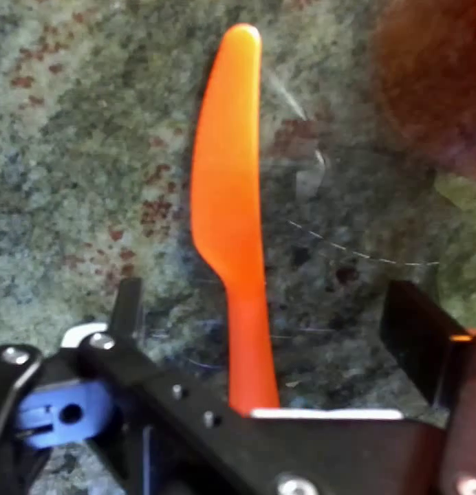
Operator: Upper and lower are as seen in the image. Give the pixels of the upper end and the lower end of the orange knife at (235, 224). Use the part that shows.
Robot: (220, 26) and (249, 415)
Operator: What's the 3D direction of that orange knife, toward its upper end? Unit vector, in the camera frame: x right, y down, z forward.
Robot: (-0.07, -0.99, -0.10)
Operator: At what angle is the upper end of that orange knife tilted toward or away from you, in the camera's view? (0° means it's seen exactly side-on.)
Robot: Toward by 4°.
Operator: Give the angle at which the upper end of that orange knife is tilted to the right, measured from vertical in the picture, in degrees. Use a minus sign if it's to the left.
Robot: -4
